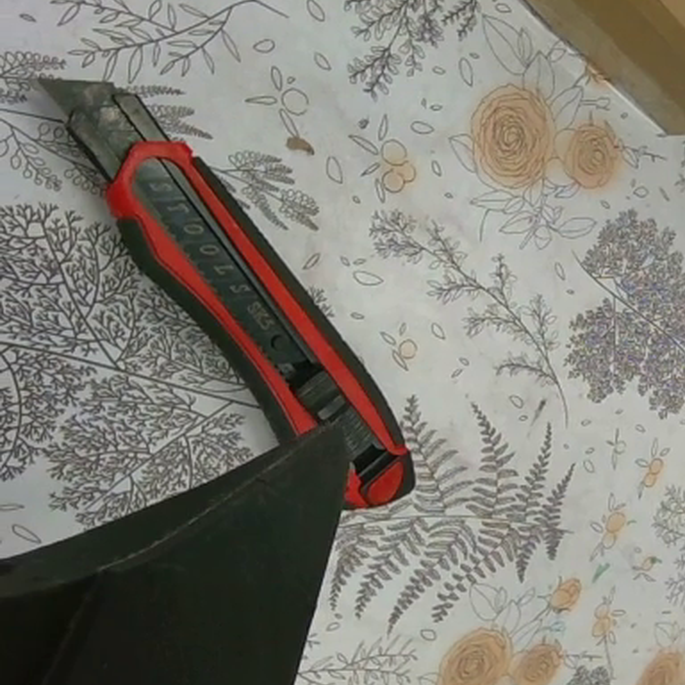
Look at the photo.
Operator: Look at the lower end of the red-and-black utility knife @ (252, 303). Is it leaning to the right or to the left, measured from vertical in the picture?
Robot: to the right
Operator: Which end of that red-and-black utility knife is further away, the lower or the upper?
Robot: the lower end
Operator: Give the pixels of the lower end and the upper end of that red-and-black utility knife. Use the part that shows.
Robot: (407, 491) and (62, 70)
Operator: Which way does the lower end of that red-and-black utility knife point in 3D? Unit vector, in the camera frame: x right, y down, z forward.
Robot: [0.55, 0.75, 0.36]
